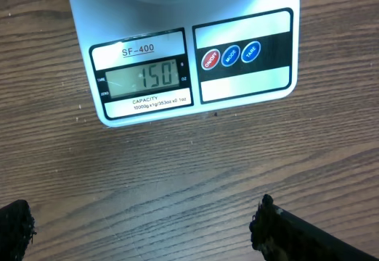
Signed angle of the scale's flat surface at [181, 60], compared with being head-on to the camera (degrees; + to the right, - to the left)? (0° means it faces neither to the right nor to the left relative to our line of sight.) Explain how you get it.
Normal (right, down, forward): (0.17, 0.33, -0.93)
Result: 8
